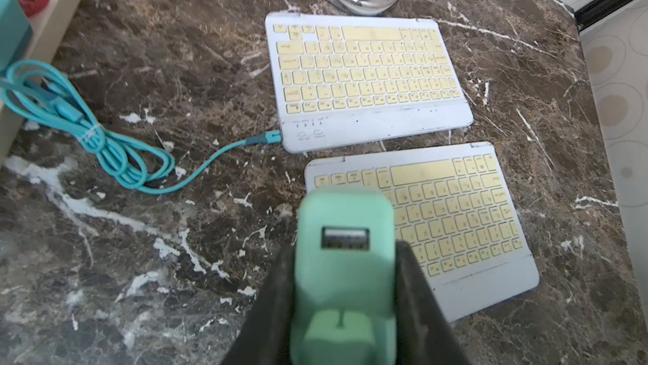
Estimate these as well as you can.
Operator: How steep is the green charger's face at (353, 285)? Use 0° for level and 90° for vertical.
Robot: 27°
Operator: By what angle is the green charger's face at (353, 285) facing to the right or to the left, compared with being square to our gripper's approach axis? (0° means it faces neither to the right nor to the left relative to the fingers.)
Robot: right by 1°
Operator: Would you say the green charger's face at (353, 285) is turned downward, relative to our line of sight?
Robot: yes
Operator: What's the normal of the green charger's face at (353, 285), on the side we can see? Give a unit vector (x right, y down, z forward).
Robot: (-0.05, 0.08, -1.00)
